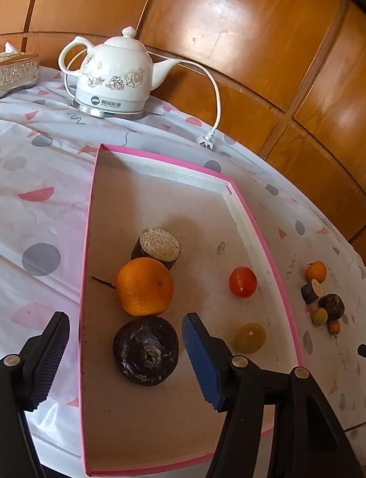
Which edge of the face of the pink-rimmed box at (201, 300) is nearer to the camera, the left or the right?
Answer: Left.
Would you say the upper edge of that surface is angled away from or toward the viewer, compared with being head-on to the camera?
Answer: Away.
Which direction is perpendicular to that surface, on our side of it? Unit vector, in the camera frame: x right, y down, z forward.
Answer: x=0.44, y=-0.61, z=-0.66
